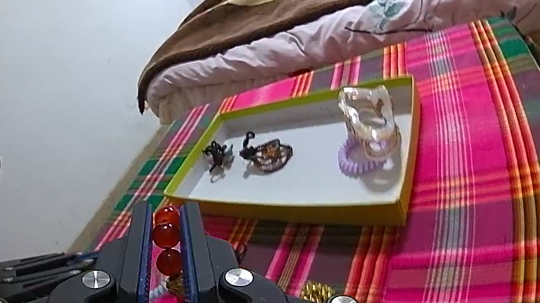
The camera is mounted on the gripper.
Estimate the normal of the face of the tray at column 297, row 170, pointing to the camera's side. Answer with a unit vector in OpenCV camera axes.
(-0.46, -0.68, -0.57)

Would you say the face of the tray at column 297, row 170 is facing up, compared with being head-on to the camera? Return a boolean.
true

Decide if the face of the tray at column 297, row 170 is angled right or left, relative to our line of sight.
left

